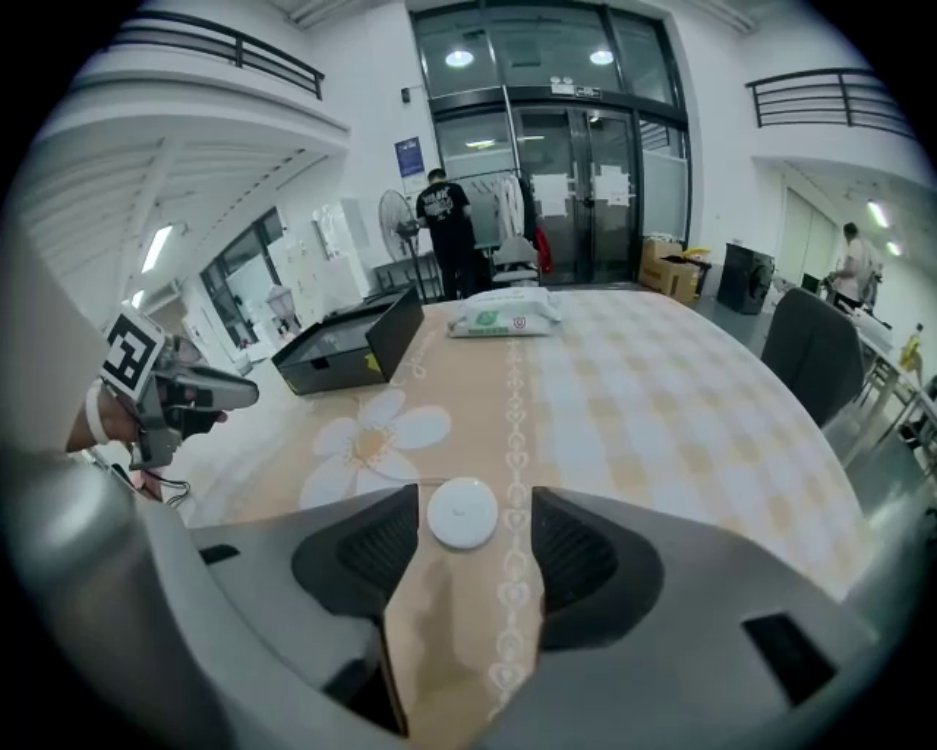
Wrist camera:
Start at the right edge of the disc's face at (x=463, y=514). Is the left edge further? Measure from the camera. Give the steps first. Normal (right, down, forward): [-0.16, -0.77, -0.62]
Result: yes
